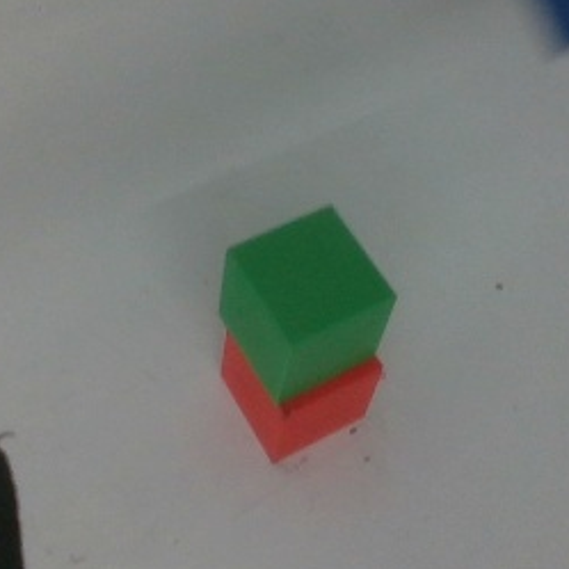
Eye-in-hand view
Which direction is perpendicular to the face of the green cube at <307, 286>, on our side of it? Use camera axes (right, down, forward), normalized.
x=0.05, y=-0.52, z=-0.85
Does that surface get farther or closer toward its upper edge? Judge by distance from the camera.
Farther
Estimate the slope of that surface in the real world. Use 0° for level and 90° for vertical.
2°
